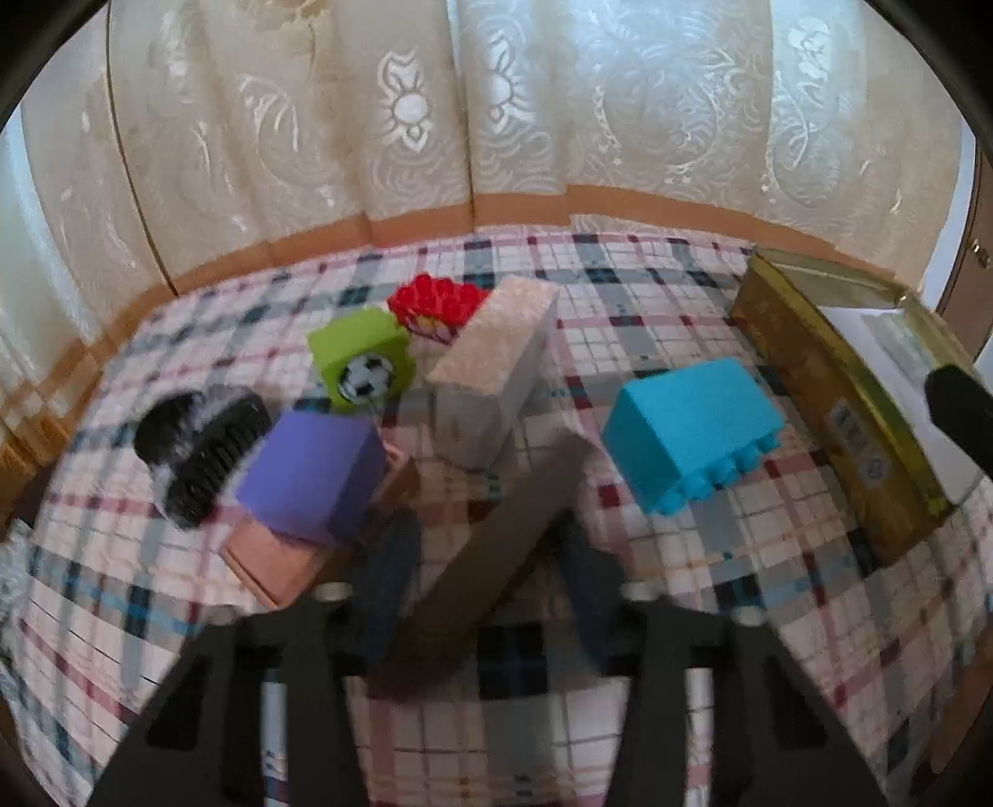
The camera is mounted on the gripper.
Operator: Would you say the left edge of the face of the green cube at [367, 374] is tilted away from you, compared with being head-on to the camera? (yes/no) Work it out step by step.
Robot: Normal (right, down, forward): x=0.53, y=0.57, z=-0.62
Result: no
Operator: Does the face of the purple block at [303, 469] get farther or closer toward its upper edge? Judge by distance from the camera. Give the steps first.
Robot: Normal (right, down, forward): x=-0.03, y=-0.67, z=-0.74
Result: farther
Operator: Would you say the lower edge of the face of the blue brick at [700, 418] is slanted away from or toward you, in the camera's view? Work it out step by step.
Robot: Normal (right, down, forward): x=0.04, y=-0.63, z=-0.78
Result: toward me
